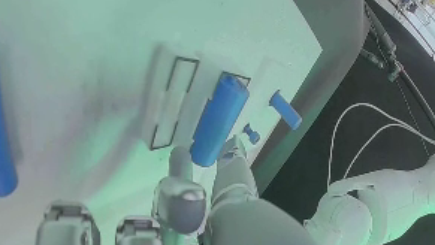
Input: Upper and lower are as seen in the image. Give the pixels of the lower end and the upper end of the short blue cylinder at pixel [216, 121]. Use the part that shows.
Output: [195, 163] and [237, 79]
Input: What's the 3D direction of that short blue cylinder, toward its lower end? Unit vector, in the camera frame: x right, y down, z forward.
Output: x=-0.50, y=0.80, z=0.33
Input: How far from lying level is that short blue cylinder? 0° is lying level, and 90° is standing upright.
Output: 0 degrees.
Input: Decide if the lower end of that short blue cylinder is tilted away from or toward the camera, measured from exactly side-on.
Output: Away.
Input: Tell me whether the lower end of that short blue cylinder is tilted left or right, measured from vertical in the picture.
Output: Left.
